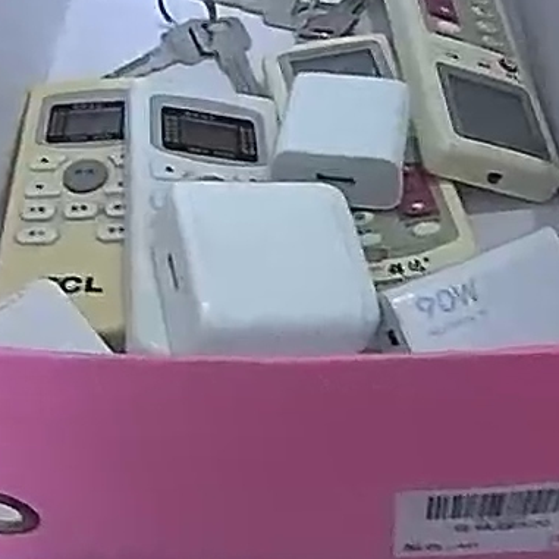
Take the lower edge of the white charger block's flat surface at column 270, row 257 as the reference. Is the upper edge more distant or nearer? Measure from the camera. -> more distant
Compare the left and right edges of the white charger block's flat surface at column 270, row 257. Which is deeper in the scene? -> right
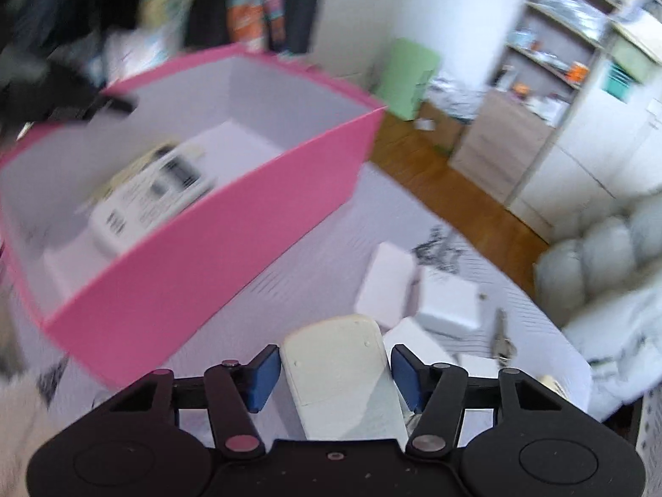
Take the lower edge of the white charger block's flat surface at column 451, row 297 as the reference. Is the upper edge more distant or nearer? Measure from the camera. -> more distant
